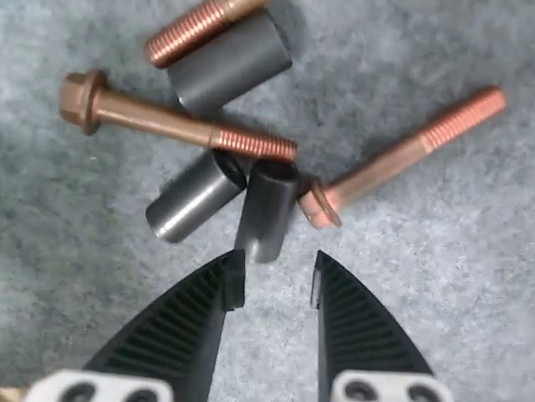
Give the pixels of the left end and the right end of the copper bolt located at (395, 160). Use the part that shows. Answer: (305, 214) and (503, 94)
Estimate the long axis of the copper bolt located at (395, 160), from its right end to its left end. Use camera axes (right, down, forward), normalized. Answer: [-0.84, 0.52, 0.15]
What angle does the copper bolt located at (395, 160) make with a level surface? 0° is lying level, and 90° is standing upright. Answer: 6°
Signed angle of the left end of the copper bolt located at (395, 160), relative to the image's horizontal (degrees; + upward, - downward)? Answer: -31
